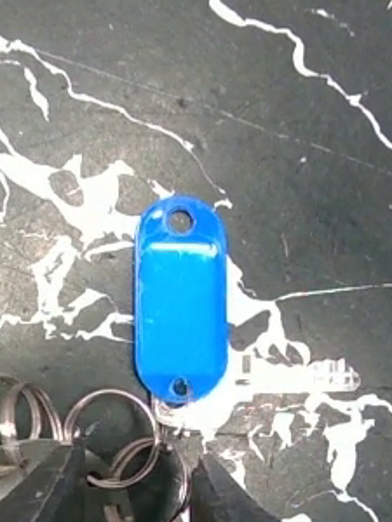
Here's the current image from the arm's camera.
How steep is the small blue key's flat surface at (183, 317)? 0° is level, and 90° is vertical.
2 deg

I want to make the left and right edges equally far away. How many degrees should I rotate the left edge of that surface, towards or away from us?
turn it away from us by 11 deg

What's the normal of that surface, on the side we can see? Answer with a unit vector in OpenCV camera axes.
x=0.21, y=-0.17, z=-0.96

